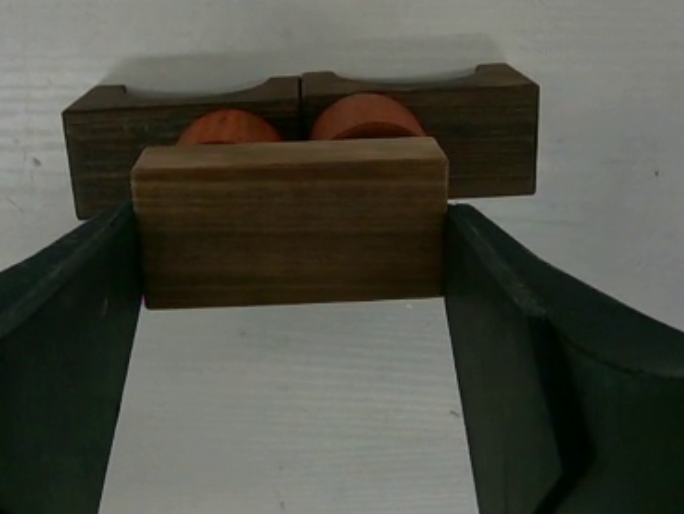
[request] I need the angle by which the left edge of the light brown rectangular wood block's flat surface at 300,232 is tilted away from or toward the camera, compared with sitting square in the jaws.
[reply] toward by 2°
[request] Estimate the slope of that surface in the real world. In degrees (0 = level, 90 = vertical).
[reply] 3°
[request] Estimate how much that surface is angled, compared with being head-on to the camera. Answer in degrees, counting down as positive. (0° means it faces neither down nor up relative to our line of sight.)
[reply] 20
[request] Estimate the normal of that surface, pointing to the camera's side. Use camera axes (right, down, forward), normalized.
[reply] (0.06, 0.38, -0.92)
